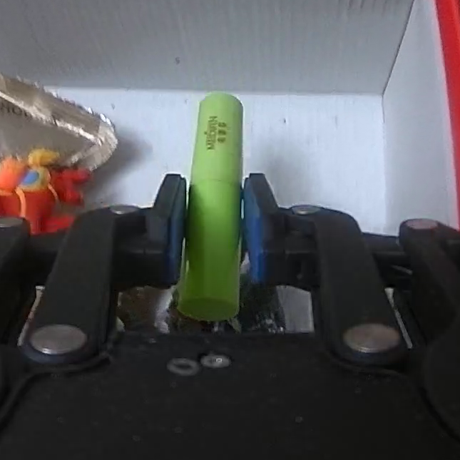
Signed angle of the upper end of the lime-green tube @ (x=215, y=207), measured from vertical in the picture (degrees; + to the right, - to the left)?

4

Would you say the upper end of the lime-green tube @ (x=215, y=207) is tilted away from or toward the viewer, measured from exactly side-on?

away

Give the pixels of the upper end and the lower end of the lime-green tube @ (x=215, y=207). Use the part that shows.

(x=224, y=93) and (x=207, y=321)

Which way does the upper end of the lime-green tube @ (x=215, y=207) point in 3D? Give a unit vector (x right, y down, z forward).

x=0.04, y=-0.87, z=0.50

